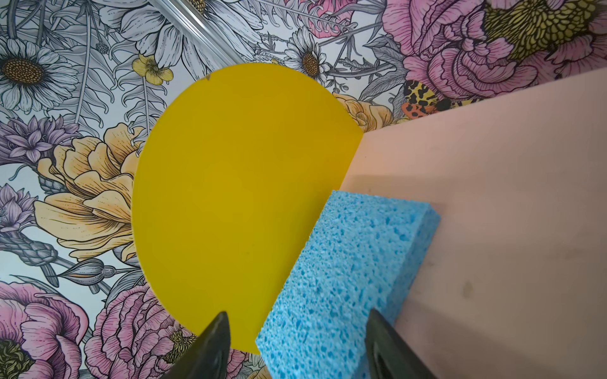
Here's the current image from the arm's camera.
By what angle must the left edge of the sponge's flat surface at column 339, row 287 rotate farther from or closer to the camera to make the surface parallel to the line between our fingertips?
Turn it 44° closer to the camera.
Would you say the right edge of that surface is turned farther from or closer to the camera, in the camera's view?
Closer to the camera.
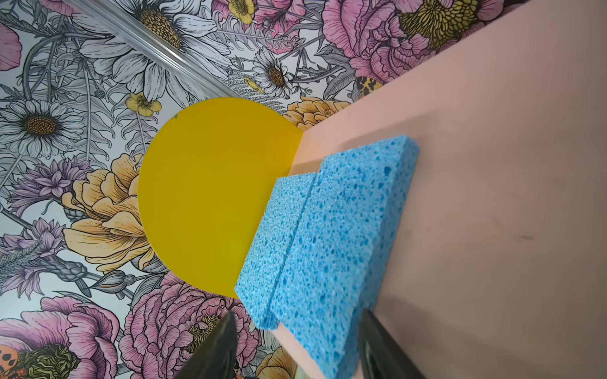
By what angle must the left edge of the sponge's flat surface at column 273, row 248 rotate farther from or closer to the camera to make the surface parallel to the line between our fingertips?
Turn it 52° closer to the camera.
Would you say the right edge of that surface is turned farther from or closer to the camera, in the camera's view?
Closer to the camera.
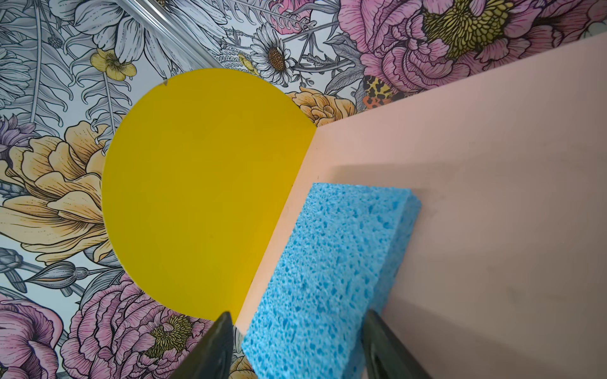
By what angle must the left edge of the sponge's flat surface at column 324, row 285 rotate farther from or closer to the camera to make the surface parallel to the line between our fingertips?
Turn it 40° closer to the camera.
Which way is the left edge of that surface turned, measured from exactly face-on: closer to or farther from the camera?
Farther from the camera.
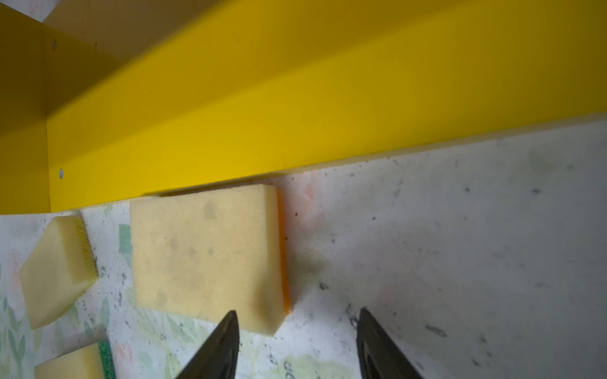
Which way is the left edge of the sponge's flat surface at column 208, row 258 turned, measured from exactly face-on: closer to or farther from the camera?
Farther from the camera.
